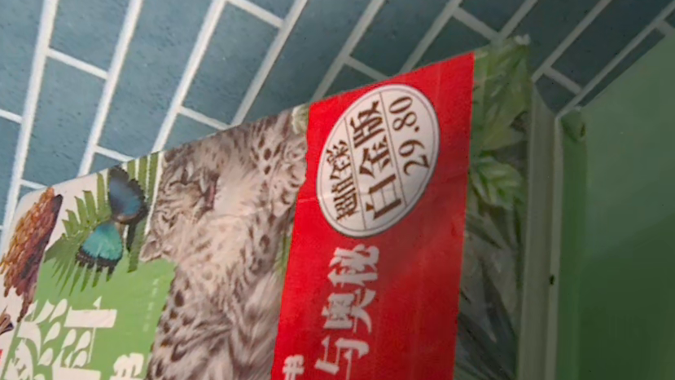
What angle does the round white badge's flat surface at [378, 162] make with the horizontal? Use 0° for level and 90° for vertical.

18 degrees

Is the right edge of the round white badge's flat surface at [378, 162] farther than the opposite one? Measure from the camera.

Nope

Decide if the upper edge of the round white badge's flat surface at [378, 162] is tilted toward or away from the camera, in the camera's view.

Away

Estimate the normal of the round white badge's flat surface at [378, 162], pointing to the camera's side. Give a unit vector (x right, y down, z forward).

[-0.66, -0.39, -0.64]

